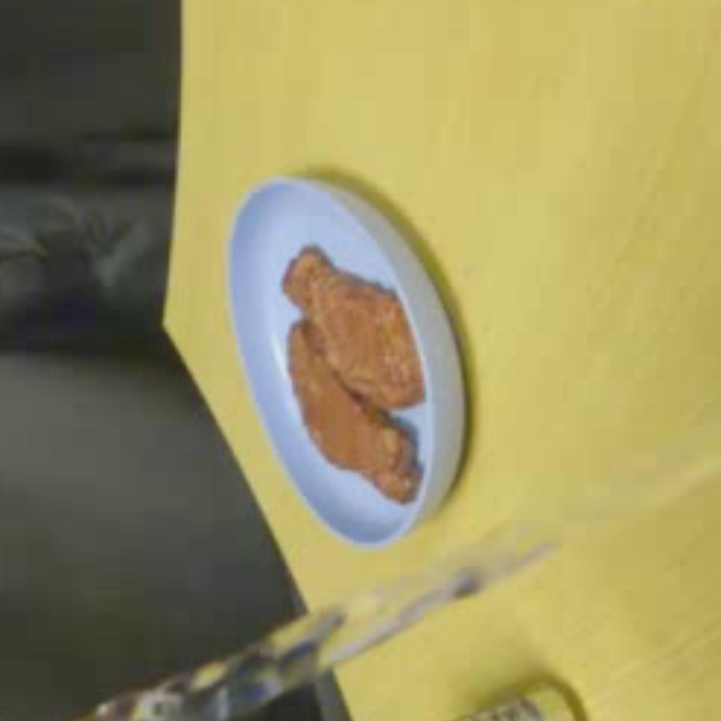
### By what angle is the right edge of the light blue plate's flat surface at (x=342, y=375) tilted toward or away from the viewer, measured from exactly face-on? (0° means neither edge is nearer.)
60° toward the viewer

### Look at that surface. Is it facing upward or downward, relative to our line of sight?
Downward

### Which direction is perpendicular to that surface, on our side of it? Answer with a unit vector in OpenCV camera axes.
x=-0.85, y=0.08, z=-0.52

